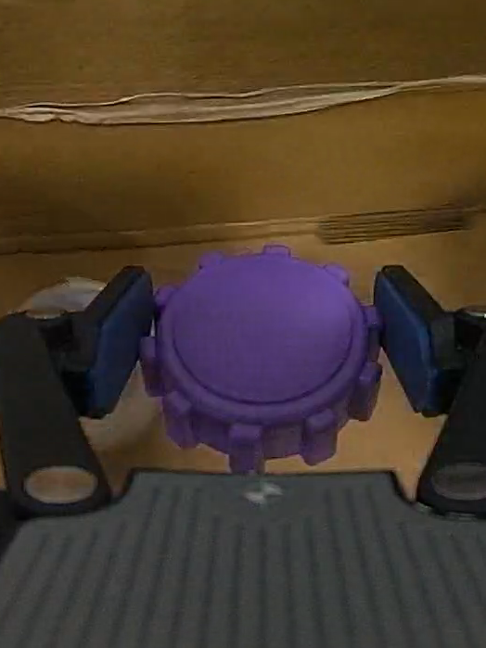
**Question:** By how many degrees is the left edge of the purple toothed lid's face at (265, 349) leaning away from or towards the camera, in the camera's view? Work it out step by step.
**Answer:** Normal (right, down, forward): [-0.06, -0.52, -0.85]
Result: 2 degrees away

